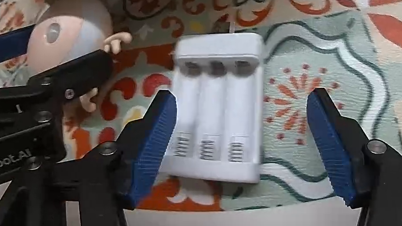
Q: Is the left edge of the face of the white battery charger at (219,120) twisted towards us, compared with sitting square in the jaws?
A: No.
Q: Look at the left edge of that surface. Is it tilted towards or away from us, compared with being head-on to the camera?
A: Away.
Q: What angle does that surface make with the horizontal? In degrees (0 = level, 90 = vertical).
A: 2°.
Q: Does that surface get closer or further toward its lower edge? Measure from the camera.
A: Closer.
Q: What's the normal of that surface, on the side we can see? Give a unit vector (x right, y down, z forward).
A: (-0.31, -0.30, -0.90)
